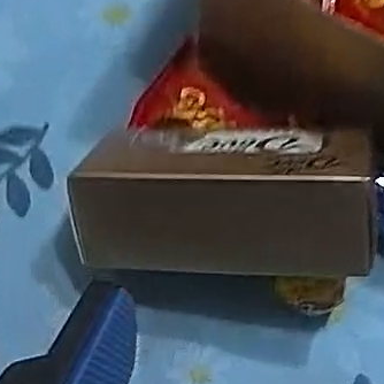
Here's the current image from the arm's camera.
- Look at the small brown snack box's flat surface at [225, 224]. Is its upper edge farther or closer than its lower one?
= Closer.
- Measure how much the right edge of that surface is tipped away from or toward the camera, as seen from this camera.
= 14 deg toward the camera.
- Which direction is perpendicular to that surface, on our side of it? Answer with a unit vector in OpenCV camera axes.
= x=-0.25, y=0.48, z=-0.84
